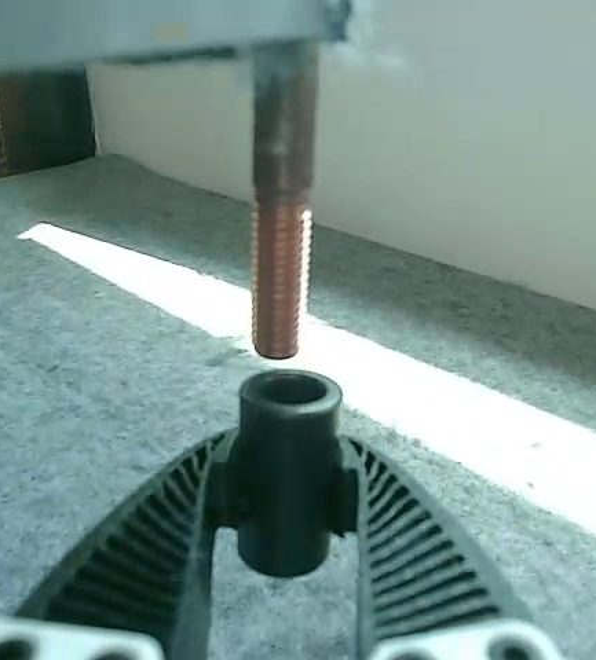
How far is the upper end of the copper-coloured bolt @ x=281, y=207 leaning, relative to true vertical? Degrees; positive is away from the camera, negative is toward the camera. 6
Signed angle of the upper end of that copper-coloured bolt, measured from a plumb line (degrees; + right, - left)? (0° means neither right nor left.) 1
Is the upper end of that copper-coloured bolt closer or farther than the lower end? closer
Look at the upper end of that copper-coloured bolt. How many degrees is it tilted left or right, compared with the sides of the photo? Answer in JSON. {"direction": "right", "degrees": 1}
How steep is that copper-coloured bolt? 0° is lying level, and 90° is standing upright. 84°
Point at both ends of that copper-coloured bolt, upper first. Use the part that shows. x=285, y=40 and x=277, y=358
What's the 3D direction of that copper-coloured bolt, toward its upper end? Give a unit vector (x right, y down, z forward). x=0.03, y=-0.90, z=-0.42
